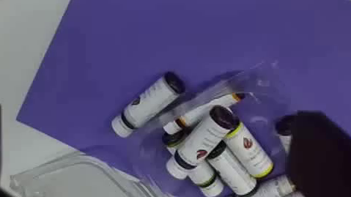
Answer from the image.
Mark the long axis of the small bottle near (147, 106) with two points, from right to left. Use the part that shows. (180, 78) and (115, 132)
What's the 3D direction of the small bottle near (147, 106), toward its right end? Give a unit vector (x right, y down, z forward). x=0.70, y=-0.59, z=-0.41
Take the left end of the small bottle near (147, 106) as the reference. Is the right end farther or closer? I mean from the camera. Closer.
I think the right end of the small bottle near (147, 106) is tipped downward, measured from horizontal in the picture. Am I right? No.
